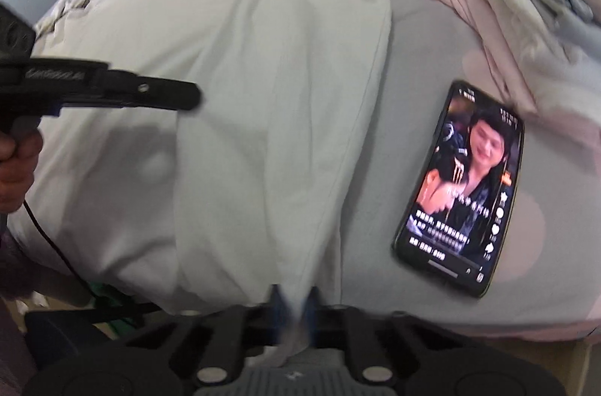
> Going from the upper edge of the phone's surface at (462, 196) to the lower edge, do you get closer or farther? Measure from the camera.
closer
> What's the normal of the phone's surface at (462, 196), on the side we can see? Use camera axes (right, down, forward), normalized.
[-0.12, -0.31, -0.94]
